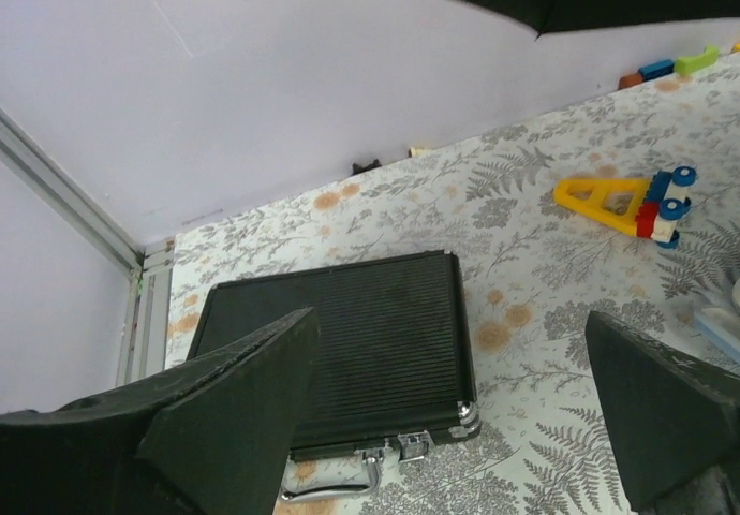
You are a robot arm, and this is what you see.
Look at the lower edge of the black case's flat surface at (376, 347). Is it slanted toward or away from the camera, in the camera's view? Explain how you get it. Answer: Normal (right, down, forward): x=-0.27, y=-0.65, z=-0.71
Result: Toward.
